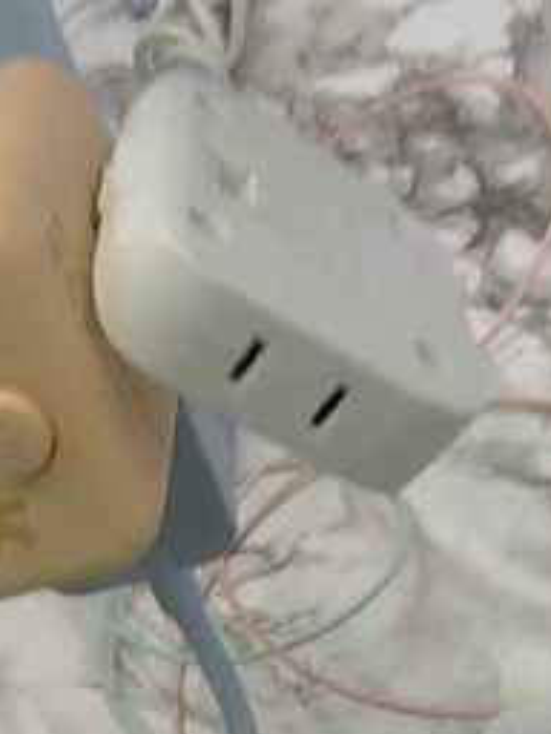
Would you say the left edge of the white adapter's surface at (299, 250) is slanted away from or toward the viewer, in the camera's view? Toward the viewer.
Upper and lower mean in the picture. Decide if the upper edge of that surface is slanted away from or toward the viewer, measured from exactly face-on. Away from the viewer.
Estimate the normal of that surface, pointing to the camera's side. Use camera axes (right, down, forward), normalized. x=0.54, y=-0.72, z=-0.43
